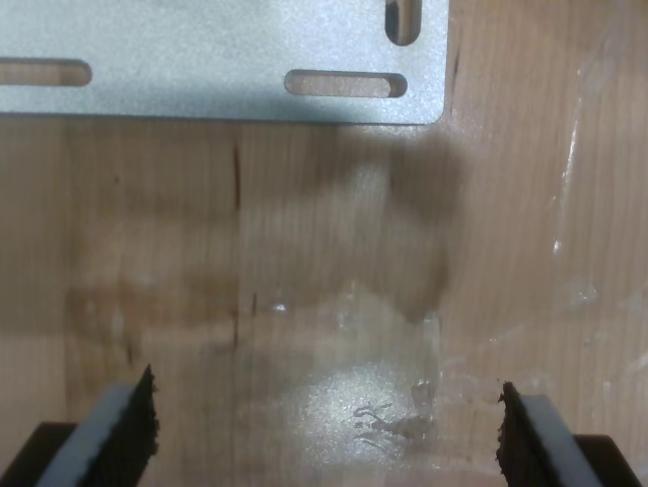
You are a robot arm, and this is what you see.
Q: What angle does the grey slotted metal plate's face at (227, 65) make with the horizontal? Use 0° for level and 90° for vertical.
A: 1°.
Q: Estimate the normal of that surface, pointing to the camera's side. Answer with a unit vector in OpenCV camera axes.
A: x=0.14, y=0.17, z=-0.97
